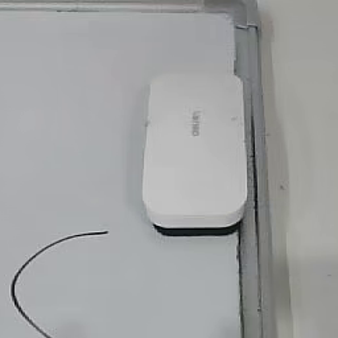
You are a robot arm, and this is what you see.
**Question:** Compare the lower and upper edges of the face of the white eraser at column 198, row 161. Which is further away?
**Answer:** Upper

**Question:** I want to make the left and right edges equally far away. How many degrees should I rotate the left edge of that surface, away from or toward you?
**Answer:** Turn it 1 deg toward me

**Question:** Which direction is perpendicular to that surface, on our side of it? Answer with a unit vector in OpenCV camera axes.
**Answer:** x=-0.05, y=-0.70, z=-0.71

